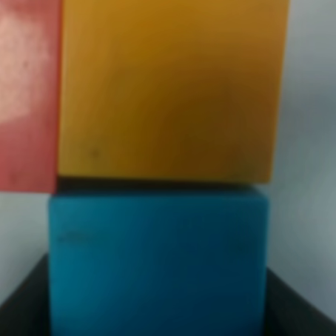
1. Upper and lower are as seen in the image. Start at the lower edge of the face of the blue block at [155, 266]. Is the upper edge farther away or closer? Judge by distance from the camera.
closer
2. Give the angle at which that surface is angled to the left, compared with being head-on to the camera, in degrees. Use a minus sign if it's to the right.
-7
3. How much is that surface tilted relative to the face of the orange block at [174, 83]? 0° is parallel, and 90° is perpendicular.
5 deg
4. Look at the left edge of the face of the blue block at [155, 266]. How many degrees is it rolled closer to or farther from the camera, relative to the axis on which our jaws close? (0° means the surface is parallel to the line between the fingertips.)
3 deg closer
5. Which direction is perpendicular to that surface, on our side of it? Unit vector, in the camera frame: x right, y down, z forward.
x=0.14, y=0.21, z=-0.97
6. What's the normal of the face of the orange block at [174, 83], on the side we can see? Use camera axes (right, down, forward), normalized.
x=0.20, y=0.13, z=-0.97
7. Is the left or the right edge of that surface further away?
right
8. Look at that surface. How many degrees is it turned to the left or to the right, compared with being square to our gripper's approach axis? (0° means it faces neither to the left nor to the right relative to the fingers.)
6 deg right
